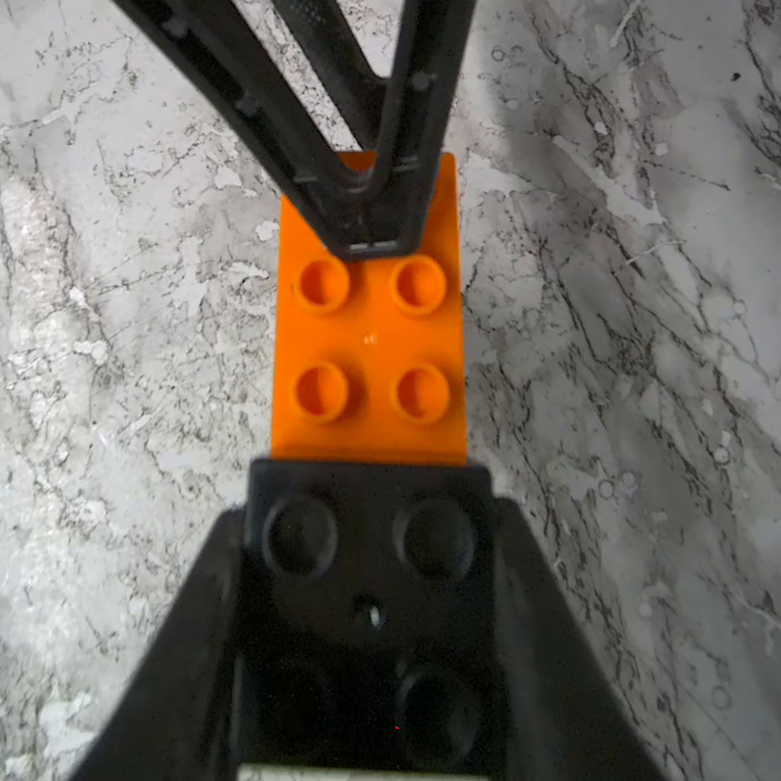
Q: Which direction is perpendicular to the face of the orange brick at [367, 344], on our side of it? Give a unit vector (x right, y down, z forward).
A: [0.00, -0.02, -1.00]
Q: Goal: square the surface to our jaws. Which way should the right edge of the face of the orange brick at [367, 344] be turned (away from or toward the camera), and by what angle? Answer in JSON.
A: {"turn": "away", "degrees": 3}
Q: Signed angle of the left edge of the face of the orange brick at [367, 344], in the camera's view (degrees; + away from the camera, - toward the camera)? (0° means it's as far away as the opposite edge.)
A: 2
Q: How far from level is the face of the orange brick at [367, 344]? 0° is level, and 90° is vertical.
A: 3°
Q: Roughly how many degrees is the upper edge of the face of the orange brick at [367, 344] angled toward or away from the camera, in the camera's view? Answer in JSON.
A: {"direction": "away", "degrees": 4}
